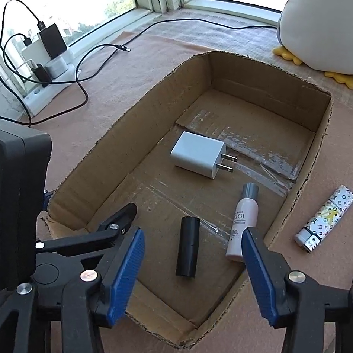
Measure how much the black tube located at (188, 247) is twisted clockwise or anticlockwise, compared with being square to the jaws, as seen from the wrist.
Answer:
6° clockwise
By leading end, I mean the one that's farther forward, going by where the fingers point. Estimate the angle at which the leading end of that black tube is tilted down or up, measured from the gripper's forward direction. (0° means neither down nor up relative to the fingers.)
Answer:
51° up
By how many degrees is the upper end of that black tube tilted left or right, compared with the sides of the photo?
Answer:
5° right
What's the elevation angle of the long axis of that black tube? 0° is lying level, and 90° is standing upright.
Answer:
6°
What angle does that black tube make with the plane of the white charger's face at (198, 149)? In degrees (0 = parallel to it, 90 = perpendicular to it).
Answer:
6°
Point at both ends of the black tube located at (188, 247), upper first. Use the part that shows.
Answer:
(191, 216) and (185, 277)
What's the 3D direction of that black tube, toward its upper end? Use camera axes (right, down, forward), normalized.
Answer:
[0.11, -0.92, 0.38]
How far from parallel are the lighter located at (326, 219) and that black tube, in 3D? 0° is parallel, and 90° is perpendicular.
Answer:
47°
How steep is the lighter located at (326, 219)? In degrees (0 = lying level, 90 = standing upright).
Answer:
1°
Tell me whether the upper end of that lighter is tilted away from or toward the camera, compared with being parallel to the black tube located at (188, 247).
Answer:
Away
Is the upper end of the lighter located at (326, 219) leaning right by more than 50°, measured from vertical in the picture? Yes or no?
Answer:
No
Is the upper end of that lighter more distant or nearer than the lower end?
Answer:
More distant
